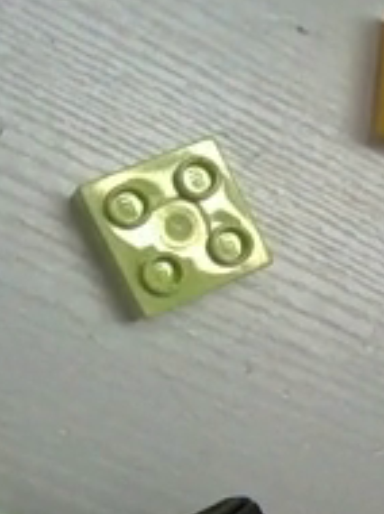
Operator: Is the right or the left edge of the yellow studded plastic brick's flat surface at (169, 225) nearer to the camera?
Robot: Left.
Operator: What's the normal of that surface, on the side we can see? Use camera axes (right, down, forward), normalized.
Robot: x=0.16, y=-0.06, z=-0.98
